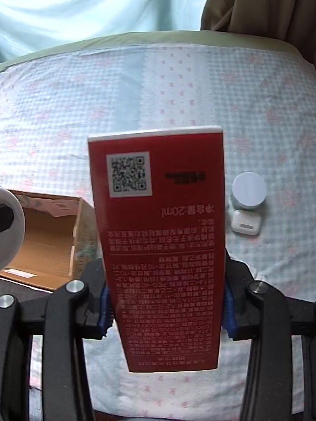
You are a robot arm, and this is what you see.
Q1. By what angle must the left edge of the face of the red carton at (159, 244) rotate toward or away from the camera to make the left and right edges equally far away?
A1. Turn it 3° toward the camera

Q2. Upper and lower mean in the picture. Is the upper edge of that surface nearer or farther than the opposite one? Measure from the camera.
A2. Nearer

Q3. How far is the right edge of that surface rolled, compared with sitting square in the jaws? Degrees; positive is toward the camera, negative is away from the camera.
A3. 2

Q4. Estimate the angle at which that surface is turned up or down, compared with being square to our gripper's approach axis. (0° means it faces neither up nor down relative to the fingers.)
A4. 7° up

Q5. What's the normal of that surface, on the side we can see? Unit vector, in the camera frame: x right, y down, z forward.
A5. x=-0.06, y=0.27, z=-0.96

